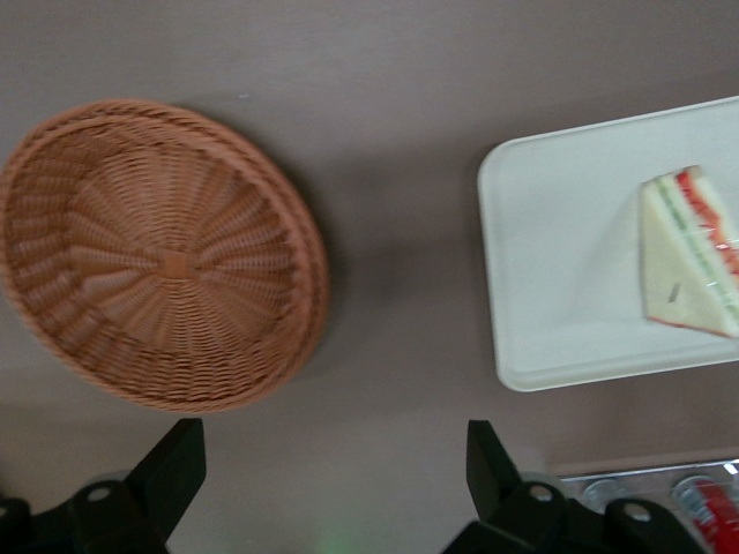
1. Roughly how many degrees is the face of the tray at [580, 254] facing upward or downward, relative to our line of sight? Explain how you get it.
Normal (right, down, forward): (-0.03, 0.40, -0.92)
Result: 23° downward
